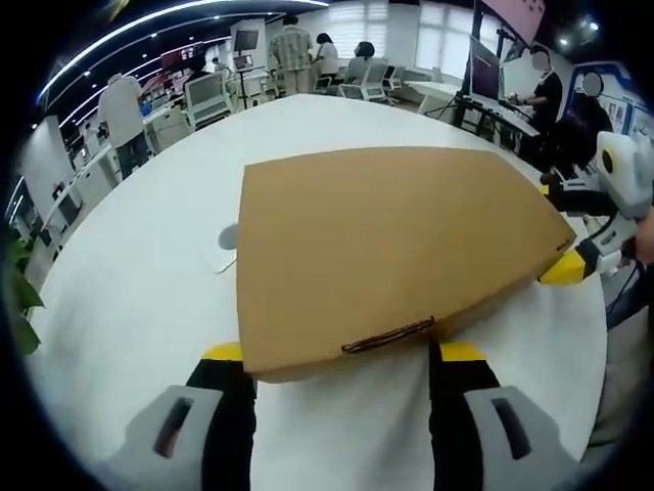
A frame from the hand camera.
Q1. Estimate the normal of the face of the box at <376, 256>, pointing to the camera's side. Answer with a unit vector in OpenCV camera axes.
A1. (-0.03, -0.63, -0.78)

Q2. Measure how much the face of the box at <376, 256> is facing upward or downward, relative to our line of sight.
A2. Up by 37 degrees

